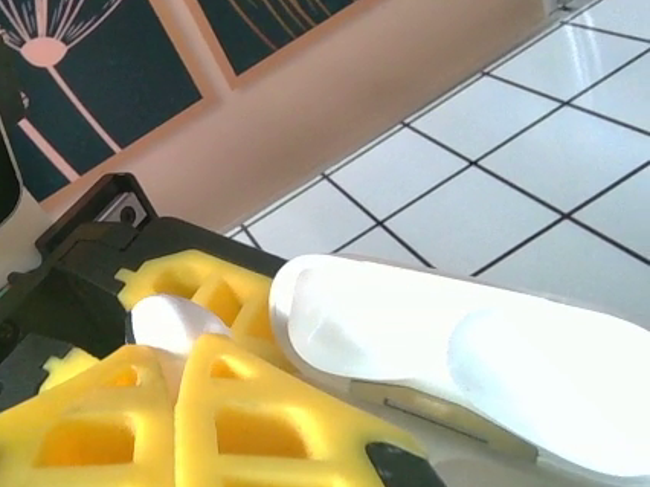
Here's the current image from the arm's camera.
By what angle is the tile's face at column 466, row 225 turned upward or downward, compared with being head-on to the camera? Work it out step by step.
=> Normal (right, down, forward): (-0.33, -0.67, -0.67)
Result: 45° up
